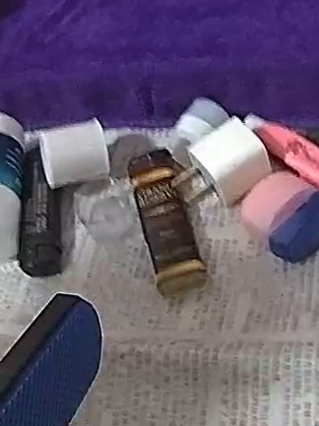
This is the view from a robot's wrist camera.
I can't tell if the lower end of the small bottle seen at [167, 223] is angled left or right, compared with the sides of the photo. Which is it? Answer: right
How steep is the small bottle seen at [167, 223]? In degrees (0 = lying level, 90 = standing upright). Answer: 1°
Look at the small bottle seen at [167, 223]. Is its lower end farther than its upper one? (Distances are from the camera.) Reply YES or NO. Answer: NO
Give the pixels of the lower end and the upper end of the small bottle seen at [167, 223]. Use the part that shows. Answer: [187, 294] and [148, 151]
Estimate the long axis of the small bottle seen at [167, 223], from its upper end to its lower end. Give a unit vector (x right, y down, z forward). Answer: [0.20, 0.76, -0.61]
